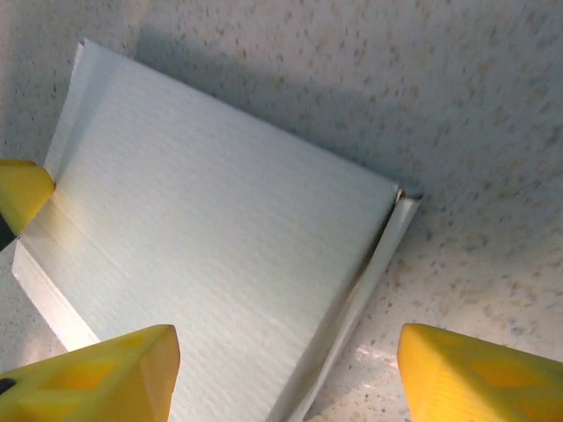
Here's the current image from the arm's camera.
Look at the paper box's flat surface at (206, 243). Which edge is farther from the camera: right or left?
the left edge
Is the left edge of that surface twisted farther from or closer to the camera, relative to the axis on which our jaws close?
farther from the camera
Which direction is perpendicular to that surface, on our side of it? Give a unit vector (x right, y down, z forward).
[-0.42, -0.02, -0.91]
